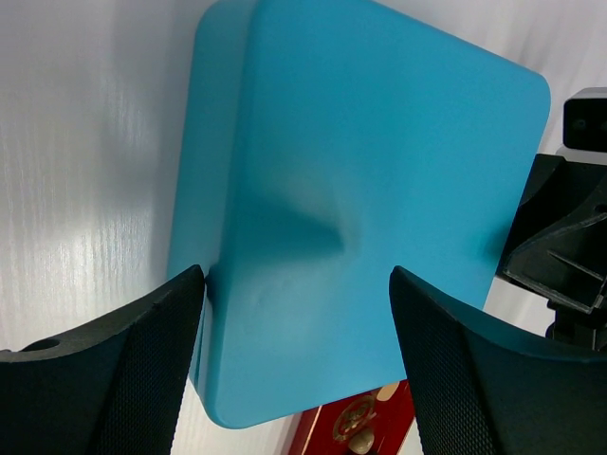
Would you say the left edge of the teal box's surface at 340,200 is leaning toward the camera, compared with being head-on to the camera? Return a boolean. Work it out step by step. Normal (right, down, forward): [0.49, 0.33, -0.81]
Result: True
